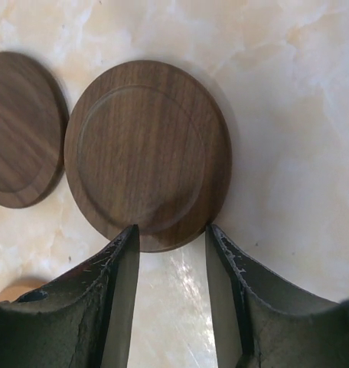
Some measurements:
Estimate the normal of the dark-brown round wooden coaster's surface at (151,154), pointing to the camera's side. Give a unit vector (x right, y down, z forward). [-0.40, 0.11, -0.91]
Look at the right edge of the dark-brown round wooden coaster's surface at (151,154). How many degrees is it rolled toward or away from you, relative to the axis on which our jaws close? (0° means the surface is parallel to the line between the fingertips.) Toward me by 23 degrees
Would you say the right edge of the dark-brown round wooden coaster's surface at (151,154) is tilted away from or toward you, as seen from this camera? Toward me
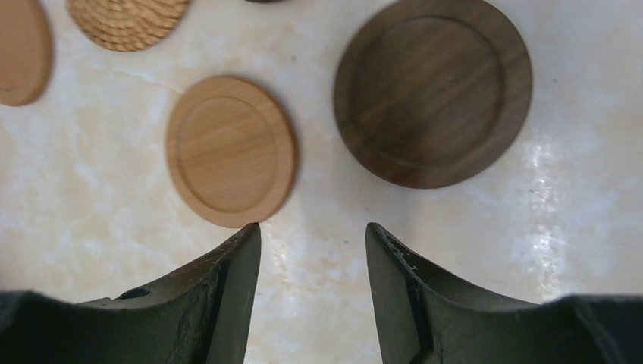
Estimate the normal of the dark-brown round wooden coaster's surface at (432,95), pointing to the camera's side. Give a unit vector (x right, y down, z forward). [-0.30, 0.18, -0.94]
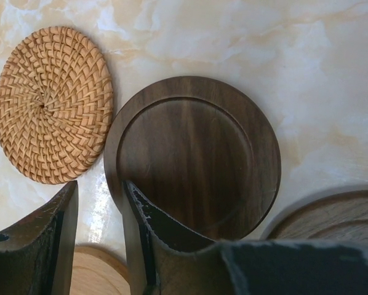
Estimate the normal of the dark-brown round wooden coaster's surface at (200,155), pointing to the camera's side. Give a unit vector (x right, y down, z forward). [-0.25, 0.04, -0.97]
